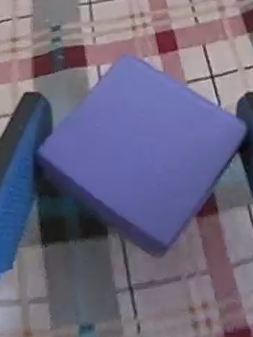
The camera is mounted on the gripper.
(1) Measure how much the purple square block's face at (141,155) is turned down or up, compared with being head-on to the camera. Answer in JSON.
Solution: {"direction": "up", "degrees": 19}
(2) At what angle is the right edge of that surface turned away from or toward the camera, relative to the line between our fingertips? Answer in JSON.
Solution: {"direction": "toward", "degrees": 2}
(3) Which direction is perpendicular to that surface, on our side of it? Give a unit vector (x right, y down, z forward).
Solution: (-0.05, -0.30, -0.95)
